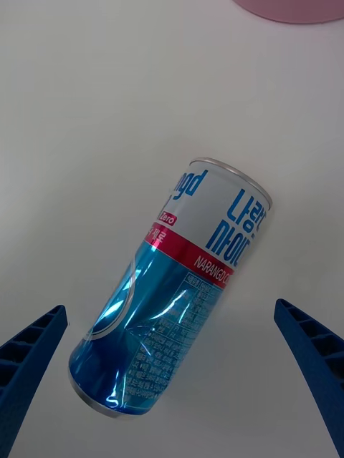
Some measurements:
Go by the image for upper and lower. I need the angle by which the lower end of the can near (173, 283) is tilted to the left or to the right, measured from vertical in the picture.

to the left by 29 degrees

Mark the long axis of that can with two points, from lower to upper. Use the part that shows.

(100, 414) and (236, 168)

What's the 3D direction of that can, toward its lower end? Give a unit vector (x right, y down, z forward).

[-0.48, 0.88, -0.02]

